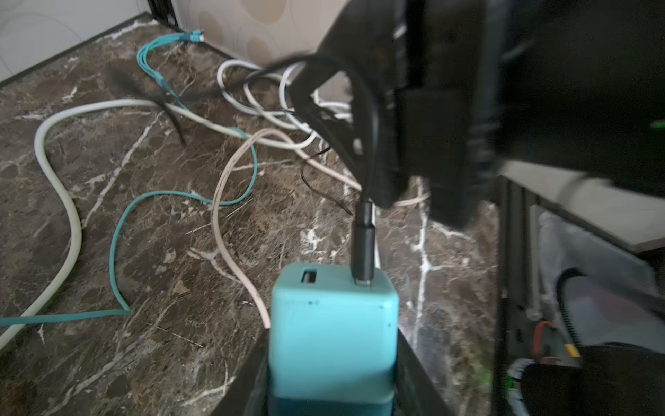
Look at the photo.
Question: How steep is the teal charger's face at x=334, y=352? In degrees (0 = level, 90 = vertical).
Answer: 35°

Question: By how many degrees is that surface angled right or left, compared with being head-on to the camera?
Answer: 1° right

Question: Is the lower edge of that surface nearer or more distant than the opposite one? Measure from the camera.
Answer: more distant

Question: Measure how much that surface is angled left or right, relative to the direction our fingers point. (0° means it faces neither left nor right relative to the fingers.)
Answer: 1° left

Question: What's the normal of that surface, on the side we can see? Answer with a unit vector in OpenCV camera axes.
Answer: [0.01, 0.08, -1.00]

